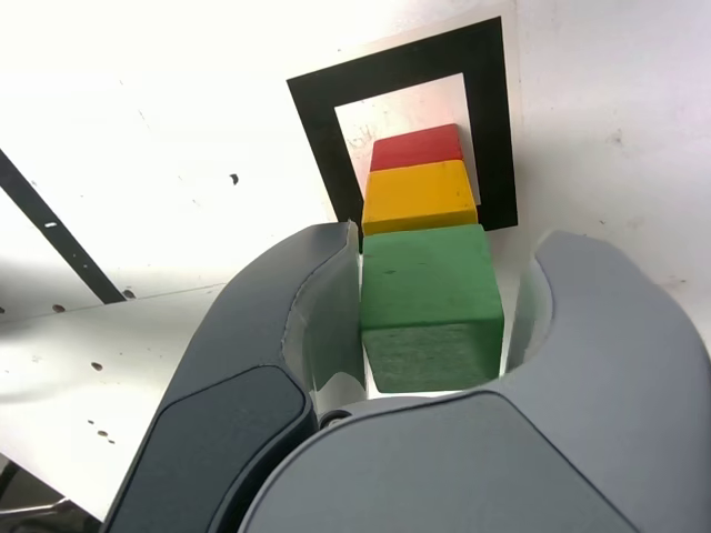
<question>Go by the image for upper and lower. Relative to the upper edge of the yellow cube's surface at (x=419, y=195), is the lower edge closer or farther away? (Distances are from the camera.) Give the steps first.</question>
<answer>Normal (right, down, forward): [-0.20, -0.79, -0.58]
Result: closer</answer>
